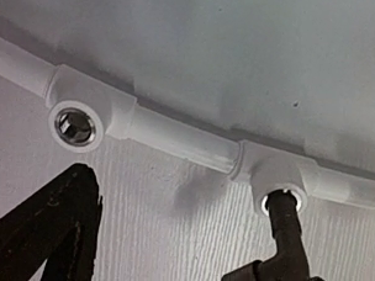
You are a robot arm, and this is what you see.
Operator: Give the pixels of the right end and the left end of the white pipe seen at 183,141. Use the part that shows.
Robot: 237,160 and 131,119
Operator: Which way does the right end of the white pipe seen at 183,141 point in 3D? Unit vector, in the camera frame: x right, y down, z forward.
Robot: (0.91, 0.35, 0.22)
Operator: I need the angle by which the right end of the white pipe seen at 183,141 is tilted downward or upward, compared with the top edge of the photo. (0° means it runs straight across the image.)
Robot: down by 21 degrees
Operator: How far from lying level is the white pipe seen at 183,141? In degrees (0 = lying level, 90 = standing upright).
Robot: 5 degrees
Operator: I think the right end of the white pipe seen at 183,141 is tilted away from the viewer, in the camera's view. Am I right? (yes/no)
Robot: yes
